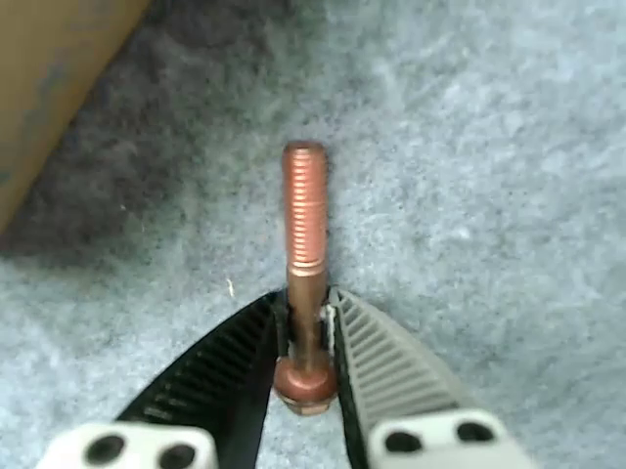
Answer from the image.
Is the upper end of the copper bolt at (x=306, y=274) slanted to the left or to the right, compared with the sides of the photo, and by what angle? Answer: 0°
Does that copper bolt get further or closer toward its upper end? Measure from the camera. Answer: closer
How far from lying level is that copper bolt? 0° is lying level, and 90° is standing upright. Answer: 6°
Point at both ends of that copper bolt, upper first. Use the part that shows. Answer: (x=307, y=142) and (x=306, y=414)
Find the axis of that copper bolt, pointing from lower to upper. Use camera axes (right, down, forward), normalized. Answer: [0.01, -0.90, -0.44]
